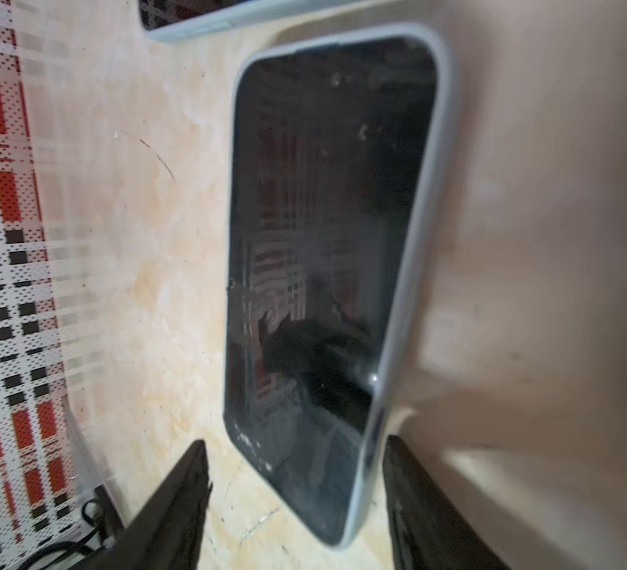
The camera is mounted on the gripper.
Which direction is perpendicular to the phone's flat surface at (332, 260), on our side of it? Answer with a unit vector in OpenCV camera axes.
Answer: [-0.65, 0.19, -0.73]
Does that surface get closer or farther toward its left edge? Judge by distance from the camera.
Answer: Farther.
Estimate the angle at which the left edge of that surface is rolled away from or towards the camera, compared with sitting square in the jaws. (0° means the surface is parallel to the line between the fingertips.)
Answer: 45° away from the camera.
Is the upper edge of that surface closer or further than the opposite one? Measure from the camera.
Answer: Closer.
